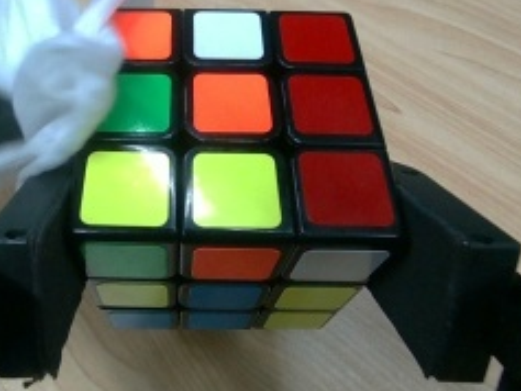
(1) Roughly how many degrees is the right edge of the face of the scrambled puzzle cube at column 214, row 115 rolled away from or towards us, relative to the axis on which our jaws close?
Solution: Towards by 1 degree
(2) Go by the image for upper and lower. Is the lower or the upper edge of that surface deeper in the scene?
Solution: Upper
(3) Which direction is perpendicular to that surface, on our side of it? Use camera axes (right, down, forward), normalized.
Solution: (0.14, -0.47, -0.87)
